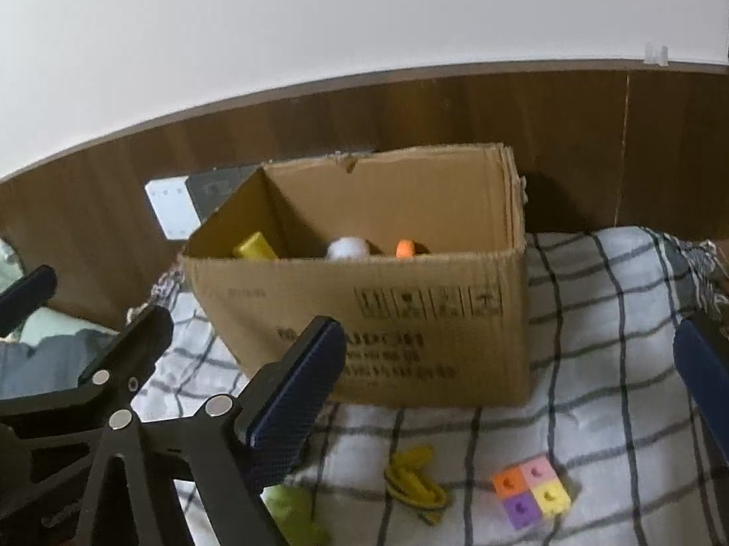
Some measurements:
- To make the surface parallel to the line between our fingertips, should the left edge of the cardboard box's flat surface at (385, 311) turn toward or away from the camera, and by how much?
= Turn it away from the camera by 2°
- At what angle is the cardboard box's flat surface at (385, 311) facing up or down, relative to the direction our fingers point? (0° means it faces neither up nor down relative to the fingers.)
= Down by 16°
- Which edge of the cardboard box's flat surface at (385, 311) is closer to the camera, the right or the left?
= Right
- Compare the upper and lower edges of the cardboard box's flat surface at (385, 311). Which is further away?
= Lower
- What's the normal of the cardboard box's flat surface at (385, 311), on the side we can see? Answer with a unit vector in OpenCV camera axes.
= (-0.25, 0.65, -0.72)
